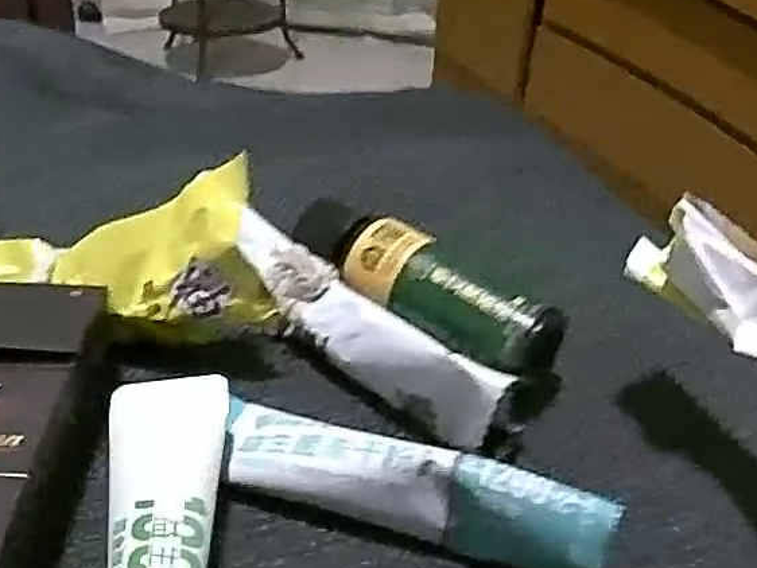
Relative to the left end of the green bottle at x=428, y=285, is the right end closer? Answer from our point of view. Yes.
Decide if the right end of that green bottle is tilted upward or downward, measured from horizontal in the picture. Down.
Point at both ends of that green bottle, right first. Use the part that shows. x=551, y=366 and x=302, y=211
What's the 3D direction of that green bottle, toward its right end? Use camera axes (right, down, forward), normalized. x=0.74, y=0.46, z=-0.49
